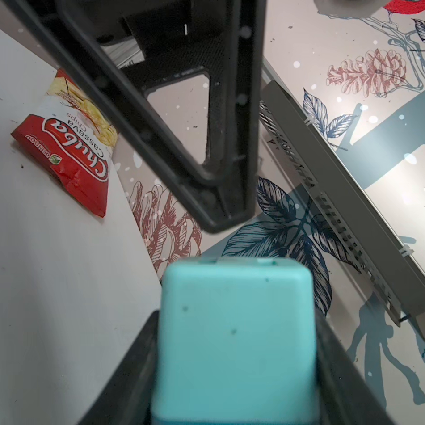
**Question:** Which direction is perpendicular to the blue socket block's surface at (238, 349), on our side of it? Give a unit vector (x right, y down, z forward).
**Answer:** x=-0.03, y=-0.08, z=-1.00

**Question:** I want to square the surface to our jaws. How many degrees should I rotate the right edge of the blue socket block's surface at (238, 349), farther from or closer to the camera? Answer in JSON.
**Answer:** {"turn": "closer", "degrees": 2}

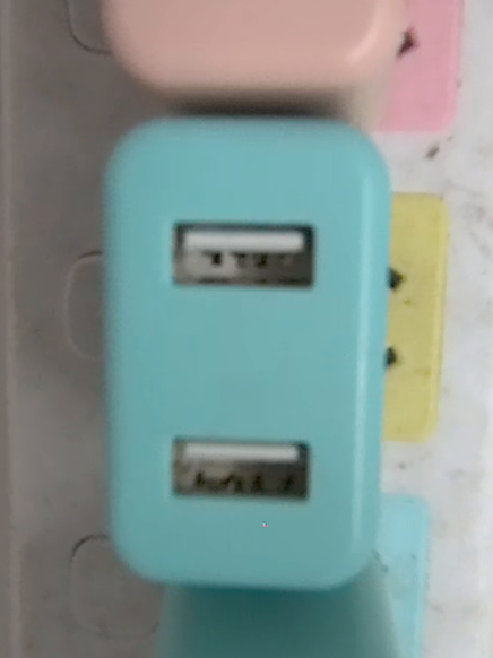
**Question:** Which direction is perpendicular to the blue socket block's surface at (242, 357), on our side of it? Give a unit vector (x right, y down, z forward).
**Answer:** x=-0.11, y=0.12, z=-0.99

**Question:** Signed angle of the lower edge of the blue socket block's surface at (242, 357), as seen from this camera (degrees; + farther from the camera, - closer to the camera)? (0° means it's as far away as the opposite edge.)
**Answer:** 9

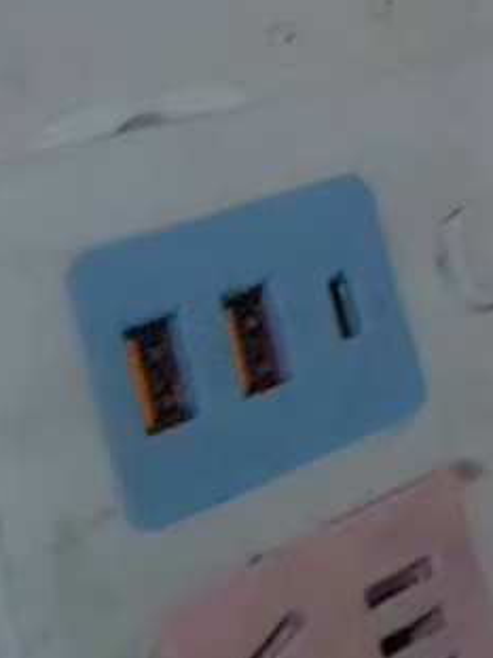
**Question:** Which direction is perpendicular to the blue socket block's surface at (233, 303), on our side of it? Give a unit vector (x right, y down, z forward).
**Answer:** x=0.47, y=-0.31, z=-0.83

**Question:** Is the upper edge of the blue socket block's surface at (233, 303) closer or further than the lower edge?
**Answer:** further

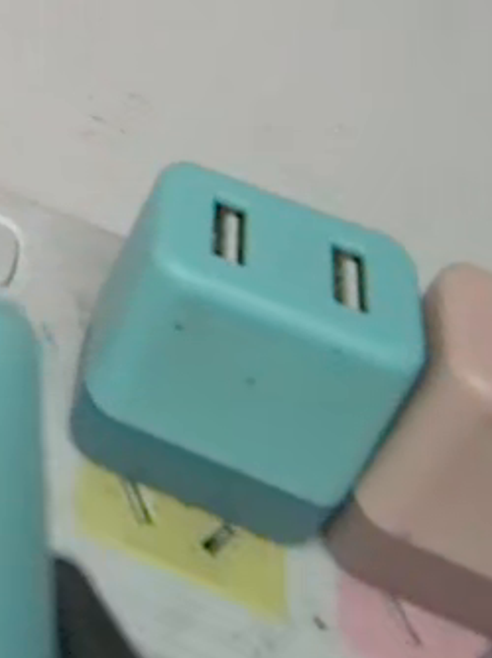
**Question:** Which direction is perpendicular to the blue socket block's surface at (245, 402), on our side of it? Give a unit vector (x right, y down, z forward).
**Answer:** x=-0.07, y=0.70, z=-0.71

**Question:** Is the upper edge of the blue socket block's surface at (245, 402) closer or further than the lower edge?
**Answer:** closer

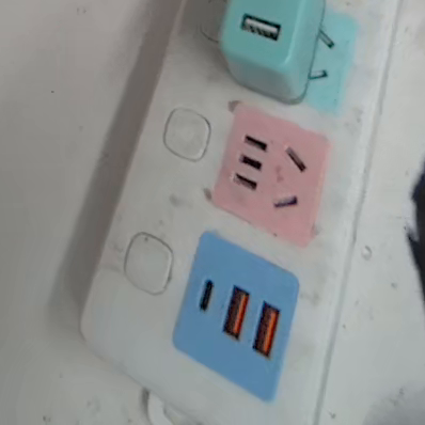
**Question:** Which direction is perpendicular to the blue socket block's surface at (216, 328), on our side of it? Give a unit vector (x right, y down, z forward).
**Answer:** x=-0.14, y=-0.11, z=-0.98

